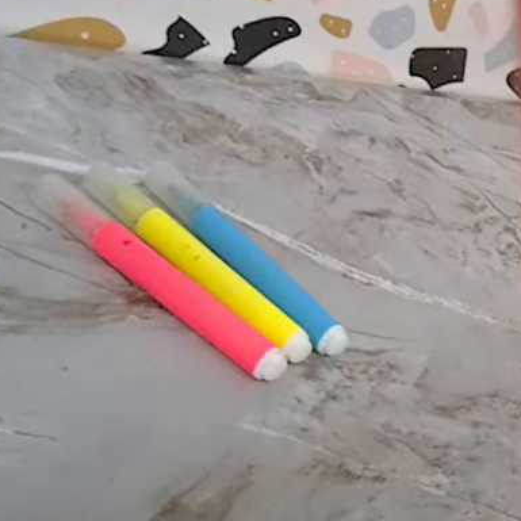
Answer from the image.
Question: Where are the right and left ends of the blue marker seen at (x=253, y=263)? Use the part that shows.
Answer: (x=346, y=347) and (x=149, y=170)

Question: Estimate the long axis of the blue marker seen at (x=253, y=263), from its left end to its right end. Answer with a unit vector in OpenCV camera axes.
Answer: [0.57, 0.53, -0.63]

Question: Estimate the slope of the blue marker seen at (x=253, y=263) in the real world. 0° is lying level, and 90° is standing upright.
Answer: 3°

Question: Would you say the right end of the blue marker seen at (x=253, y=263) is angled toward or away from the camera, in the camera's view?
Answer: toward

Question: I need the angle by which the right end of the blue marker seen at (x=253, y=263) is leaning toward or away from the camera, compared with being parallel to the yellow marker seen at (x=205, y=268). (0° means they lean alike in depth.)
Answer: 4° toward

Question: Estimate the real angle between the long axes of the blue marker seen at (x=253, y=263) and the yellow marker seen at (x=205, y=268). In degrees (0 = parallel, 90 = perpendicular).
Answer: 4°

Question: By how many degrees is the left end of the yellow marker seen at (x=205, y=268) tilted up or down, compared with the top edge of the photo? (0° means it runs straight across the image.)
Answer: 40° up

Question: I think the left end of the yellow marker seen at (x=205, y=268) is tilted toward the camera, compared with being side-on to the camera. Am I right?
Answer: no

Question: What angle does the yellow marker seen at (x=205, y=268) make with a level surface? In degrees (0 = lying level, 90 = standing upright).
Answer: 2°

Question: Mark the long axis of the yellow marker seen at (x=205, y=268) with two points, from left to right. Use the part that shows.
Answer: (x=88, y=170) and (x=309, y=355)

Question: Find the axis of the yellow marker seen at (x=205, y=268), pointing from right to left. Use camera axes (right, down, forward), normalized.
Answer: [-0.62, -0.53, 0.57]

